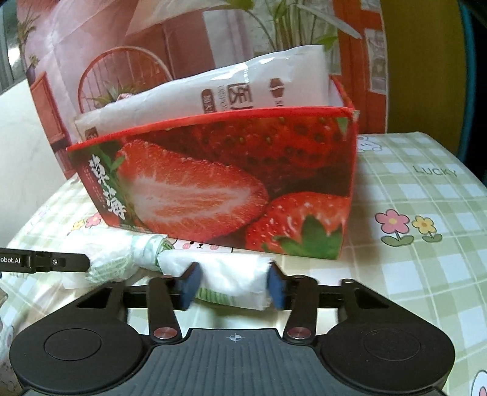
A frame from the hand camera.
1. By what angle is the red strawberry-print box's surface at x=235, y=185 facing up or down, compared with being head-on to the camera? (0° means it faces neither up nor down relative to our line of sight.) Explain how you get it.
Normal (right, down, forward): [-0.31, 0.59, -0.75]
Result: down by 35 degrees
